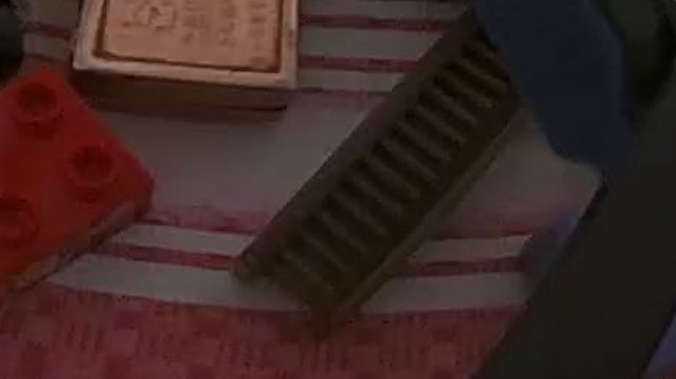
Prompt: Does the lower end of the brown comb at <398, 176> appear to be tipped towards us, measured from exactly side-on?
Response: Yes.

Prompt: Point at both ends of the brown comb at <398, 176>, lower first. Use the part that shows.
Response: <280, 304> and <503, 38>

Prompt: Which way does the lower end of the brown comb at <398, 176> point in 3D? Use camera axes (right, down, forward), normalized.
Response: [-0.59, 0.72, -0.36]

